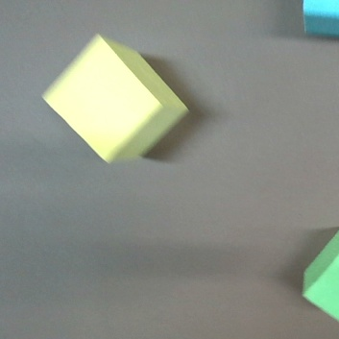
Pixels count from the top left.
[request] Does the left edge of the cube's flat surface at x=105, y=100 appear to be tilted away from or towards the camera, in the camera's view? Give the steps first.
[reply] Normal (right, down, forward): [-0.37, 0.09, -0.93]
Result: away
